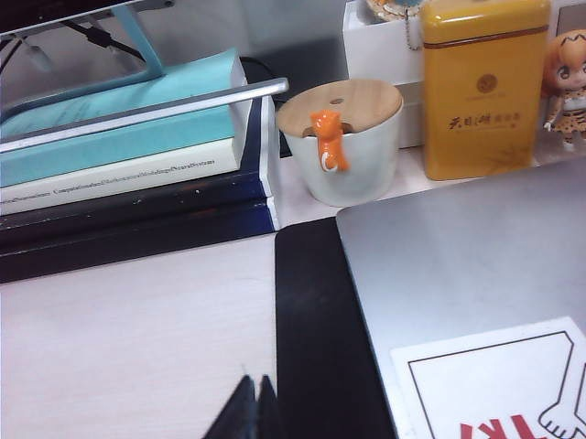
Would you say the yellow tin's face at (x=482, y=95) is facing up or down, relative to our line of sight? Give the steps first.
Normal (right, down, forward): (-0.17, 0.60, -0.78)
Result: down
